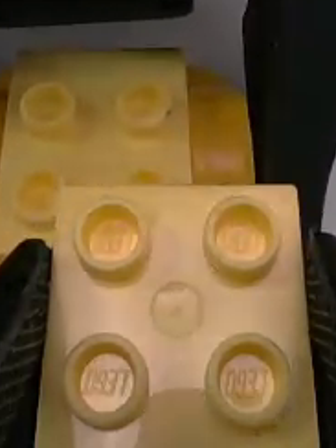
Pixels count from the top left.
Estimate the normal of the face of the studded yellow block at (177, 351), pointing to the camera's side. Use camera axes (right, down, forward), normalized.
x=-0.04, y=-0.25, z=-0.97
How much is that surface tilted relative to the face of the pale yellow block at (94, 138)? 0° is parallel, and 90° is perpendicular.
6°
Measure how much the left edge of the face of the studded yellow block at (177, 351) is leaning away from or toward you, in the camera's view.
Away by 2°
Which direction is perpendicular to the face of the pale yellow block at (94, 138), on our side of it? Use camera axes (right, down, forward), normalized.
x=0.02, y=-0.33, z=-0.95
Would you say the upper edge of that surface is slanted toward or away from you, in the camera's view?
Away
